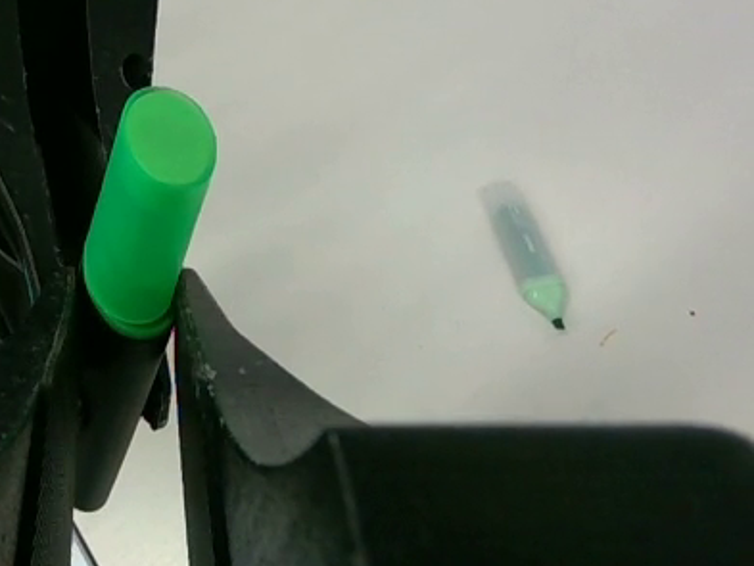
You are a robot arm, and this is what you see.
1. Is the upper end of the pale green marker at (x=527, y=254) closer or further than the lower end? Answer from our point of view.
further
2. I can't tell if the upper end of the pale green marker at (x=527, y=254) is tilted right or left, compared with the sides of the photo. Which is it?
left
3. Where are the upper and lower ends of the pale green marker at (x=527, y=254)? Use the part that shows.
(x=494, y=183) and (x=562, y=329)
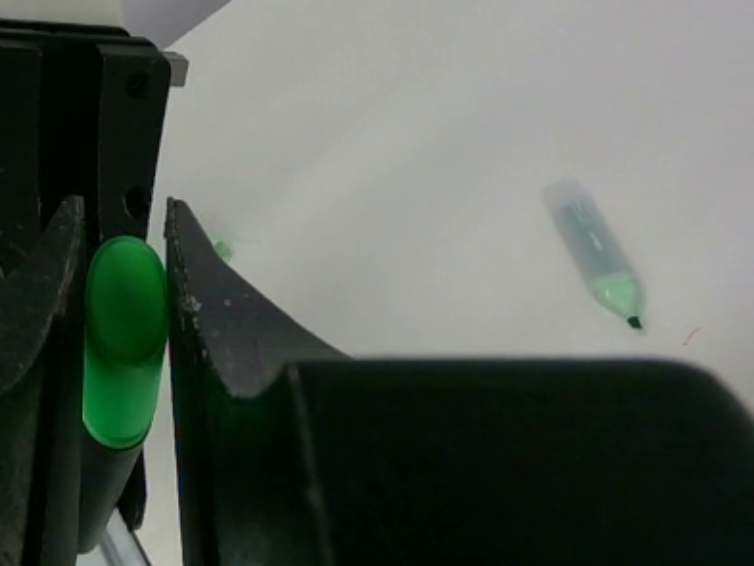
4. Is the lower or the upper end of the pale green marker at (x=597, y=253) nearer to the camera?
lower
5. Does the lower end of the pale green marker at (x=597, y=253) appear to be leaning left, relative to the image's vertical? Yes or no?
no
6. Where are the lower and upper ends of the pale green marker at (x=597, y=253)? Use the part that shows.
(x=638, y=330) and (x=558, y=182)
